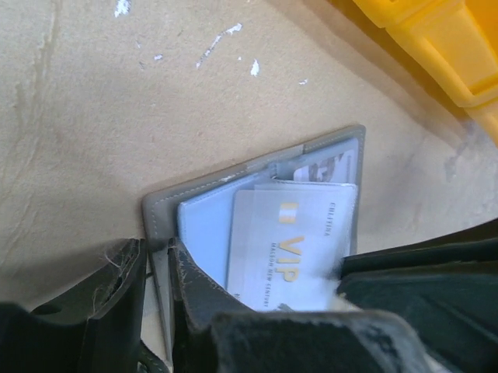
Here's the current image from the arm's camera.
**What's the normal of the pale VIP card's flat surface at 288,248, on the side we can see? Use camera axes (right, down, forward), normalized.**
[0.31, 0.15, -0.94]

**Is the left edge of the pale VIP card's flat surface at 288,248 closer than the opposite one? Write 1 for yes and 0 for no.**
1

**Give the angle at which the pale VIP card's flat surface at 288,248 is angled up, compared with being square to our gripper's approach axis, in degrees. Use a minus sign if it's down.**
39

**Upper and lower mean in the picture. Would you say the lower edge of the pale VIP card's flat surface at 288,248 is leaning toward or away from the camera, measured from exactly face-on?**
away

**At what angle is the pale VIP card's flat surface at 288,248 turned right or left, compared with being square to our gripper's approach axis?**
6 degrees right

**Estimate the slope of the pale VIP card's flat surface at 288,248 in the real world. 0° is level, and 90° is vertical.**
27 degrees

